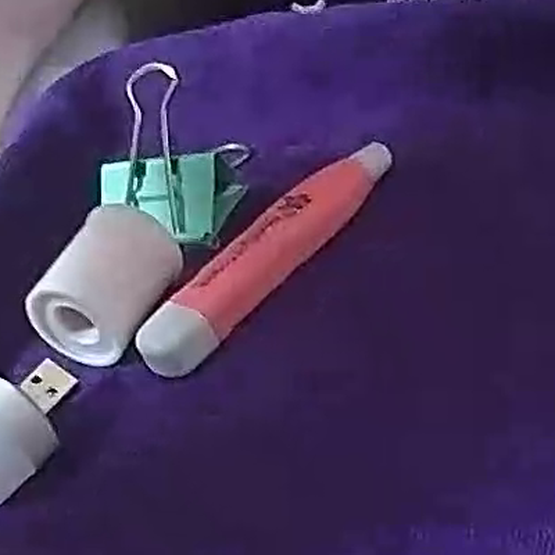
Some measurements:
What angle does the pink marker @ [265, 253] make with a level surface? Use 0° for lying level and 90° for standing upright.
2 degrees.
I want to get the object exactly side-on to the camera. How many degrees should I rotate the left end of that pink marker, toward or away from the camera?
Turn it 30 degrees away from the camera.
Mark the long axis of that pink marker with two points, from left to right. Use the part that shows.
[148, 366] and [387, 147]
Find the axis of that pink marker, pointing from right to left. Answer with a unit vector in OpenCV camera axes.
(-0.64, 0.61, -0.47)
